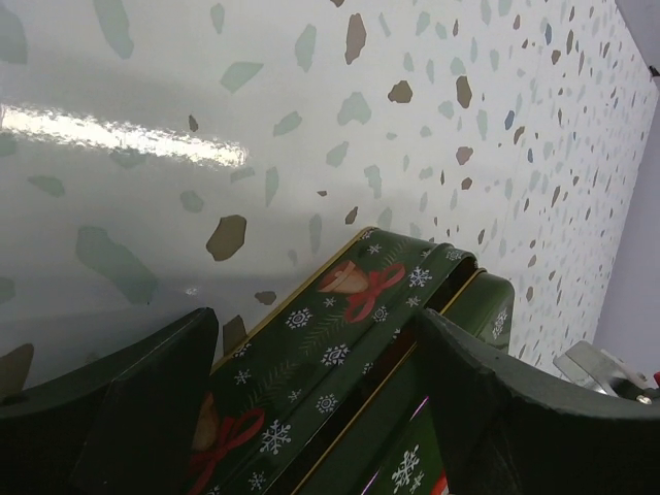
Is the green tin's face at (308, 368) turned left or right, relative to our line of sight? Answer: left
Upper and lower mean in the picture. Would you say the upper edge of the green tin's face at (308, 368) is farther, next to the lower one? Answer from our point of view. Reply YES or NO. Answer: YES
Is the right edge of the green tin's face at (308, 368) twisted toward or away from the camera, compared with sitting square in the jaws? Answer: toward the camera
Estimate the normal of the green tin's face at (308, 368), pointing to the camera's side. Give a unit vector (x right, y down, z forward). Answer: (-0.30, -0.78, -0.56)
